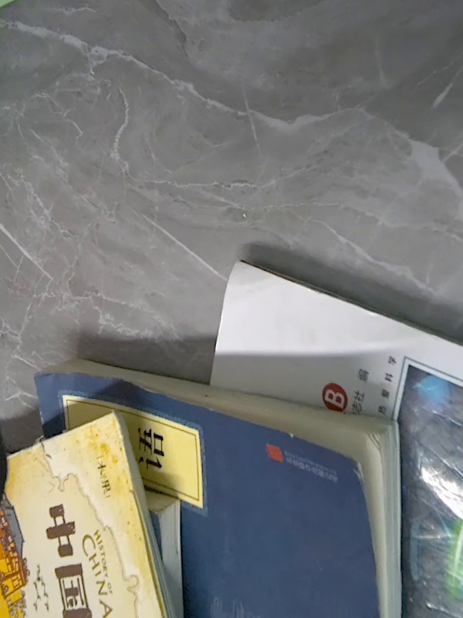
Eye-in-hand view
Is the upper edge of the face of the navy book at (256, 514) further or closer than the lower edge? closer
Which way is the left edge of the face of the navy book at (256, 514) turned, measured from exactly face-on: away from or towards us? away
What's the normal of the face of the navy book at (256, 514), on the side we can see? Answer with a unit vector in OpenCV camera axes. (-0.65, 0.22, -0.73)
